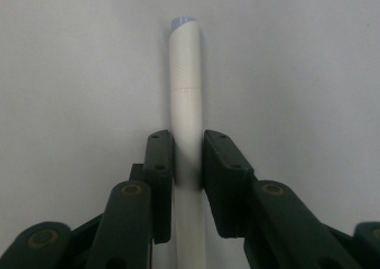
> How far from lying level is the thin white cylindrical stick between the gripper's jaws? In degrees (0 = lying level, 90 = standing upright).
1°
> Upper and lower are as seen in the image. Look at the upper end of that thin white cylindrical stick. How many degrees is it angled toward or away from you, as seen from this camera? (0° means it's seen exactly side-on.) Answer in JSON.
{"direction": "toward", "degrees": 10}
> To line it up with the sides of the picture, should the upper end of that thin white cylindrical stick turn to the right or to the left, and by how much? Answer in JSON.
{"turn": "right", "degrees": 2}
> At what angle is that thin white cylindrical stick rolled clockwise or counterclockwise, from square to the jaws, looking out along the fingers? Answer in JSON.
{"direction": "CCW", "degrees": 3}
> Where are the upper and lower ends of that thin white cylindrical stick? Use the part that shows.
[183, 17] and [191, 268]
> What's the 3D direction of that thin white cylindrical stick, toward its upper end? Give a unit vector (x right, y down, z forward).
(-0.03, -0.99, -0.11)
